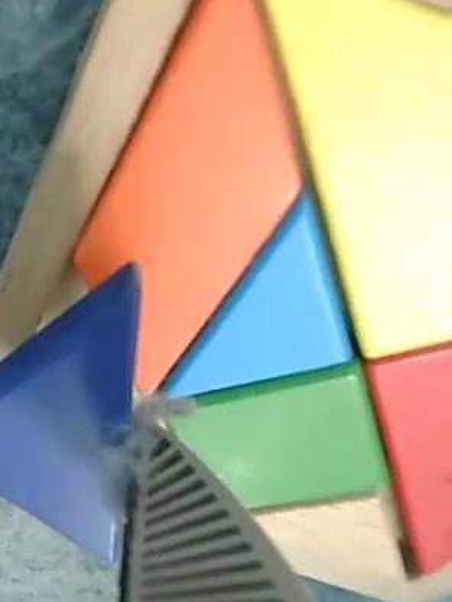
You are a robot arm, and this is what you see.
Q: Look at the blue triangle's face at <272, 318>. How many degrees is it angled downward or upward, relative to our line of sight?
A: Down by 37°.
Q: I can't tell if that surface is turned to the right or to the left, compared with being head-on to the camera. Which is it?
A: Right.
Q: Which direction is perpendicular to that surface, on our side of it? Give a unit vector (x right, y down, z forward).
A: [0.10, 0.58, -0.81]
